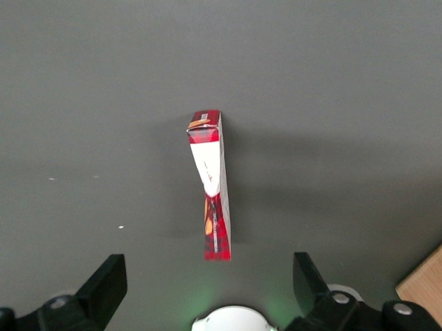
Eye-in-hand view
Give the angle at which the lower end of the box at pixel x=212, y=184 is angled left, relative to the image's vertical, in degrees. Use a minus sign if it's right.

-7

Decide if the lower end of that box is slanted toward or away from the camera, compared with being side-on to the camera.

away

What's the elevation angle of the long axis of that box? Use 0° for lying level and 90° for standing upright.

2°

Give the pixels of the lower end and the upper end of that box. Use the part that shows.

x=222, y=261 and x=203, y=111

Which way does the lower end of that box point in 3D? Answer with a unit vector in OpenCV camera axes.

(0.10, 0.91, 0.41)

